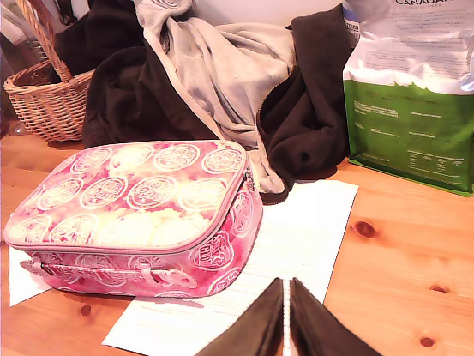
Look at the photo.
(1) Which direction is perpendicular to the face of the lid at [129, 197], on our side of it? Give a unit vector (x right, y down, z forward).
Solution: x=-0.24, y=-0.78, z=-0.58
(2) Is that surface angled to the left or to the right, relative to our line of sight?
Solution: To the left
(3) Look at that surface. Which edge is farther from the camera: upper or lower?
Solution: The upper edge
